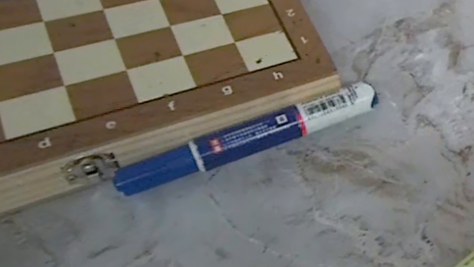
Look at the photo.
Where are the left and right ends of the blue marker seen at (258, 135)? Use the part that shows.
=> (115, 186) and (375, 94)
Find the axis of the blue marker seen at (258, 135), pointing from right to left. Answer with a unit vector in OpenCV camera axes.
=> x=-0.94, y=0.34, z=-0.01
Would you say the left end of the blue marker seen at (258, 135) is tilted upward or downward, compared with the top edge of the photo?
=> Downward.
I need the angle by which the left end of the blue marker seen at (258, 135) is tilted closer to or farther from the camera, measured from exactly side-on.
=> 1 degree closer to the camera.
